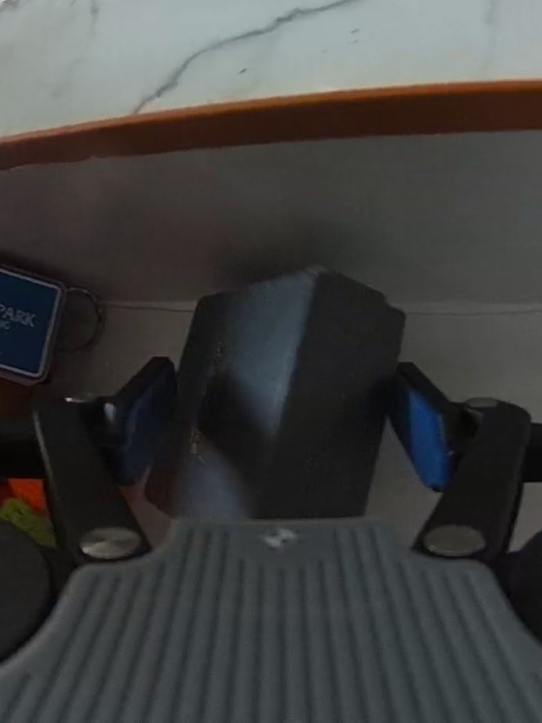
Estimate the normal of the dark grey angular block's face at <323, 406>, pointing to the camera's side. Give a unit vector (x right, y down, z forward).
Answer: (0.45, 0.12, -0.88)
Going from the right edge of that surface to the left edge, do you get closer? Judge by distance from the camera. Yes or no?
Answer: Yes
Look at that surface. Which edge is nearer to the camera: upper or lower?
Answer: Upper
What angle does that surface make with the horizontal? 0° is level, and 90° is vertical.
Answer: 50 degrees
